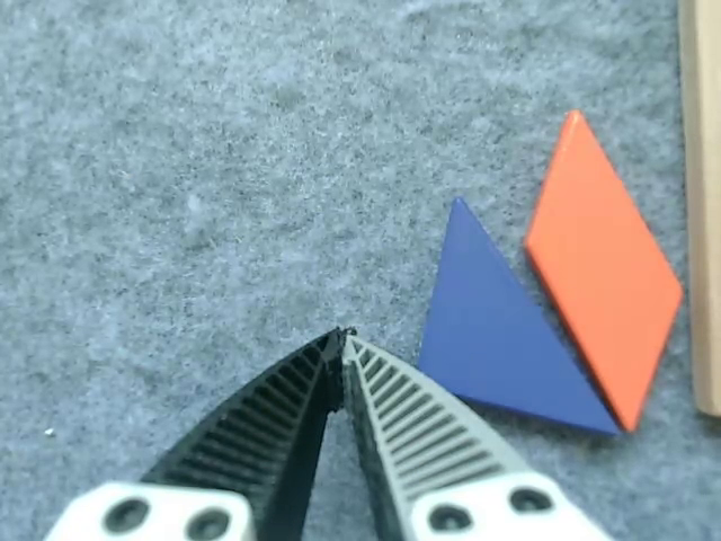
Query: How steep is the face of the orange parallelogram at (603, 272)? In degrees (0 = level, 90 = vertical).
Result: 0°.
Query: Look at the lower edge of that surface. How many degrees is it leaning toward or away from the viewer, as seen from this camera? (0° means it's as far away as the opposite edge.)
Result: 3° toward.
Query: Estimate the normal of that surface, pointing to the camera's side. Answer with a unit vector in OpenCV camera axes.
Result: [-0.15, -0.06, -0.99]
